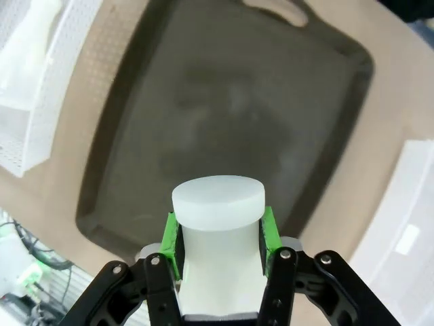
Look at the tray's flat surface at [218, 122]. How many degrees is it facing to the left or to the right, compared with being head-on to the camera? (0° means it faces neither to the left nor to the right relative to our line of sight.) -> To the left by 3 degrees
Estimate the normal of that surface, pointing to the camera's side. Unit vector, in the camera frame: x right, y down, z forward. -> [-0.06, 0.20, -0.98]
